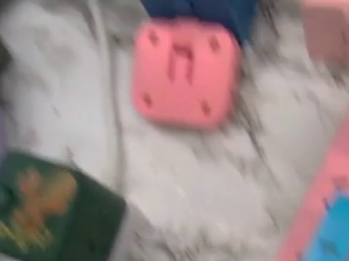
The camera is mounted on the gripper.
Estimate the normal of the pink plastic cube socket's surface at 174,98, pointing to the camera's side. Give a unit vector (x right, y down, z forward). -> [-0.37, -0.01, -0.93]
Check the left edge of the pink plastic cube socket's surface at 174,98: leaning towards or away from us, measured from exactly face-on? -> away from us
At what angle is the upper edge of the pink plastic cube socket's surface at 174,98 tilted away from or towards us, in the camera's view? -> away from us by 3°
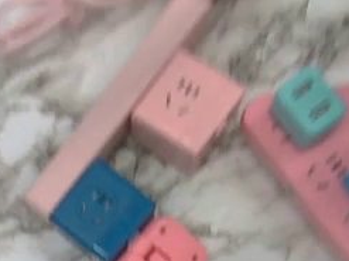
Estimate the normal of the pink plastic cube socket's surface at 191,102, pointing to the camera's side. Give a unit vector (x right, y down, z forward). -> [0.03, -0.34, -0.94]
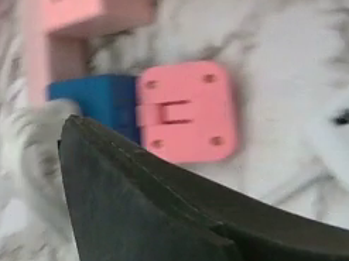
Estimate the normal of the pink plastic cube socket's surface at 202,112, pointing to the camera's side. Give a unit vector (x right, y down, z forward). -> [-0.24, -0.06, -0.97]
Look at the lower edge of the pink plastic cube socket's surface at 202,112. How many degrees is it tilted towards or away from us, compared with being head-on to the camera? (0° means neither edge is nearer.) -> towards us by 5°
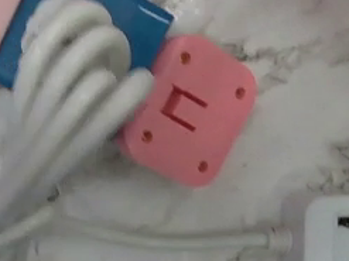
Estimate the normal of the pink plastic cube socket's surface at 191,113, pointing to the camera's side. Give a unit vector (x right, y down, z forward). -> [0.49, 0.13, -0.86]
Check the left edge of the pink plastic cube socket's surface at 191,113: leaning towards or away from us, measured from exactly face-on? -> towards us
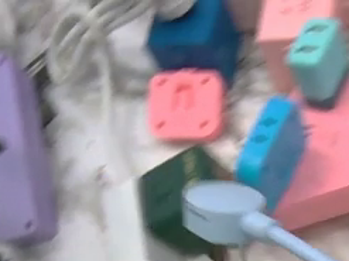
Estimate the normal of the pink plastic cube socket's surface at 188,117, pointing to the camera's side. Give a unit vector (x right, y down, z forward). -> [-0.42, -0.25, -0.87]
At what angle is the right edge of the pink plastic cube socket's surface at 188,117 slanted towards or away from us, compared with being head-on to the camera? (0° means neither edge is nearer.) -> towards us by 25°
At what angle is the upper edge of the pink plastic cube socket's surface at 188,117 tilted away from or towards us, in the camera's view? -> away from us by 17°
